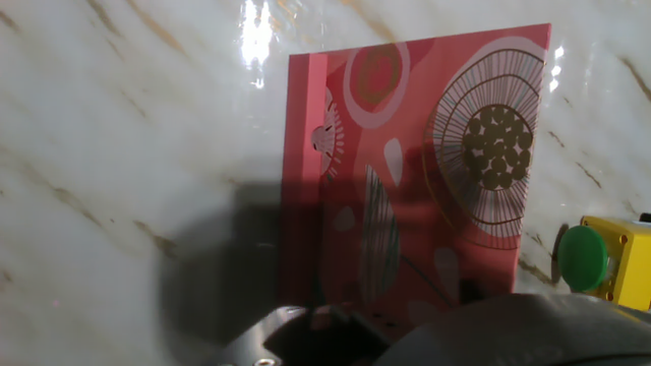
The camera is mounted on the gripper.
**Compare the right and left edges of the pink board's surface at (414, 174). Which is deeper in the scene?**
Left

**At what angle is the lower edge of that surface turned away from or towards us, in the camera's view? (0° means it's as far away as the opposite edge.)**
Away by 1 degree

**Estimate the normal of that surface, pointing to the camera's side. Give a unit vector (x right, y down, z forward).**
(-0.85, 0.03, -0.53)

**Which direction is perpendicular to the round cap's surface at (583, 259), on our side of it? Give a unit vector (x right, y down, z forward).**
(-0.97, -0.12, -0.23)

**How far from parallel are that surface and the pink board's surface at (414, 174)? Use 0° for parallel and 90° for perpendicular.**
21 degrees

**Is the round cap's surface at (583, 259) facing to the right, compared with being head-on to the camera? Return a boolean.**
False

